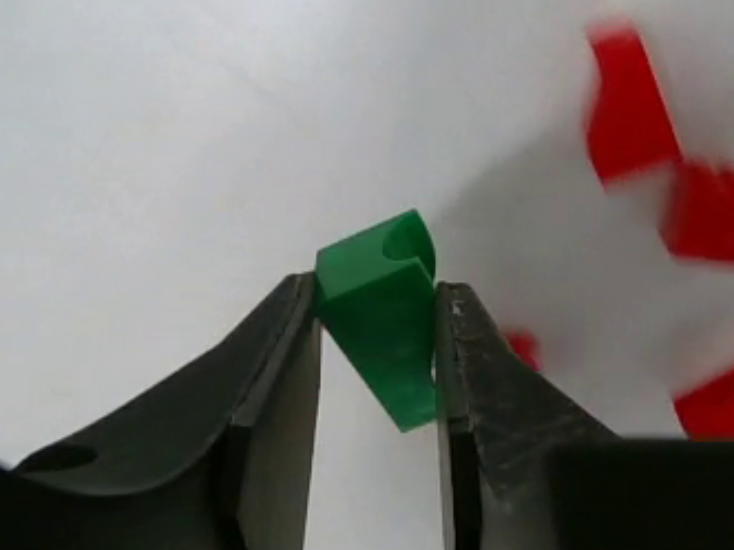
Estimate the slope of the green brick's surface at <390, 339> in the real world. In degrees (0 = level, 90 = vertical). 16 degrees
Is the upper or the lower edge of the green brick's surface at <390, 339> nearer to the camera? upper
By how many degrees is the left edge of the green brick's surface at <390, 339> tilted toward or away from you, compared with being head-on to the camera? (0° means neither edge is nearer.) toward by 8 degrees
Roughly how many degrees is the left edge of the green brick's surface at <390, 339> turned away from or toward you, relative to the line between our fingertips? toward by 8 degrees
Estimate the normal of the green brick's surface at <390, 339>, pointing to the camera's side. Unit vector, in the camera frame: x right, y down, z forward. (0.09, 0.62, -0.78)
